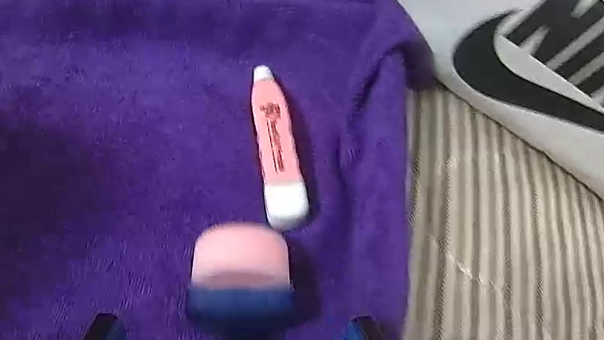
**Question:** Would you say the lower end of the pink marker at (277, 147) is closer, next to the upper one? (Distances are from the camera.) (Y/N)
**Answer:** Y

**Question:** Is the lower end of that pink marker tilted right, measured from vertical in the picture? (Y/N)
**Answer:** Y

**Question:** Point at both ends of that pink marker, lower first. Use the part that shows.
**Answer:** (291, 229) and (261, 65)

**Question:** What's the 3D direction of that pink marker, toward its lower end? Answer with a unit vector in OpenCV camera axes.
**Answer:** x=0.16, y=0.78, z=-0.60

